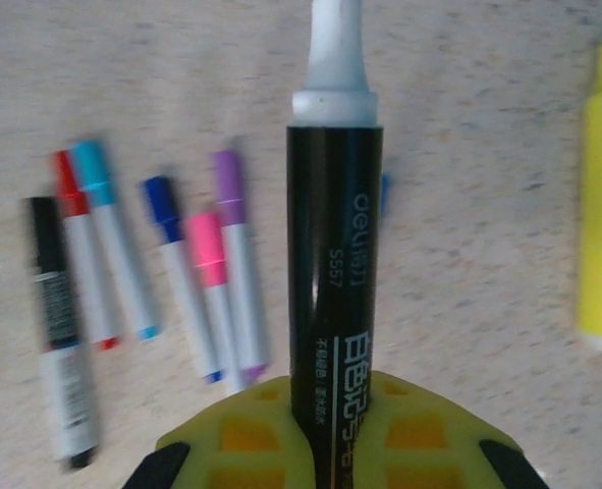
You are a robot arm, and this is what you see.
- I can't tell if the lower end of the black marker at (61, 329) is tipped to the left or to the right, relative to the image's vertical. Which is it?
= to the right
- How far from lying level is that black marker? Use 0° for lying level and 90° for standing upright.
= 4°
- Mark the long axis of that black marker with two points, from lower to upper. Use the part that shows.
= (81, 467) and (41, 197)
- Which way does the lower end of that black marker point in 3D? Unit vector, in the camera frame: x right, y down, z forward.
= [0.11, 0.99, 0.04]
